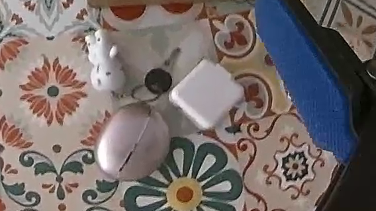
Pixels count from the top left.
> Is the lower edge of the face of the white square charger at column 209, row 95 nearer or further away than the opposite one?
Nearer.
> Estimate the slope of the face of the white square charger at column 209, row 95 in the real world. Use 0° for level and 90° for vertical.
2 degrees.
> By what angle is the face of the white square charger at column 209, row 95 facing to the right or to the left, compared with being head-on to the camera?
11 degrees right.
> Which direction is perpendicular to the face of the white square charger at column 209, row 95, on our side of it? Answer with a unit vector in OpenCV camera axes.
[0.14, -0.13, -0.98]
